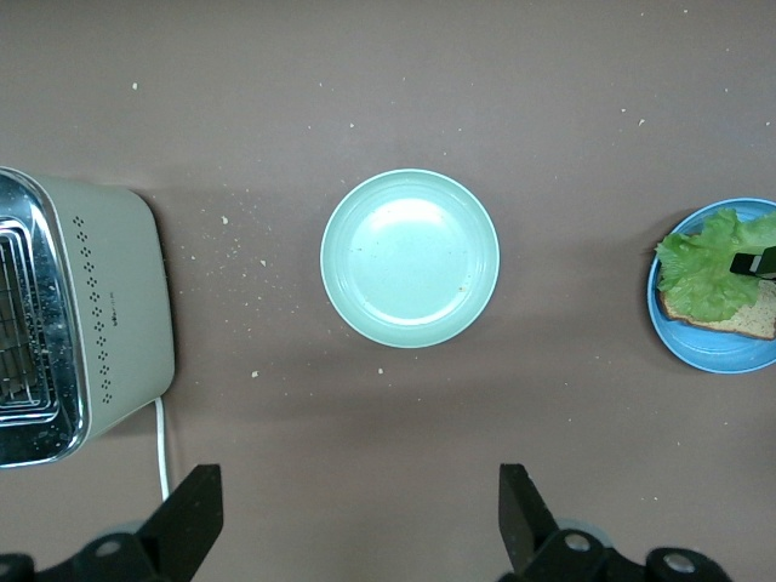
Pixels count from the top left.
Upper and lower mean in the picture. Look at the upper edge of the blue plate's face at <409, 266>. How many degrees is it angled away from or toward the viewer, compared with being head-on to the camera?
4° toward

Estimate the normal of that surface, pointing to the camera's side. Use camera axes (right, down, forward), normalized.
(-0.02, 0.12, -0.99)

